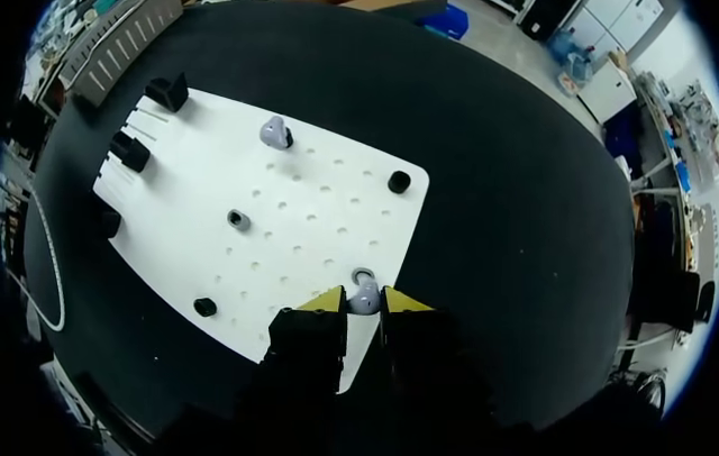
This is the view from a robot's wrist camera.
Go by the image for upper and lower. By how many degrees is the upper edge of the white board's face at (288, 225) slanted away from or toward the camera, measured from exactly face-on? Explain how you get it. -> Normal (right, down, forward): (0.08, -0.17, -0.98)
Result: away by 11°
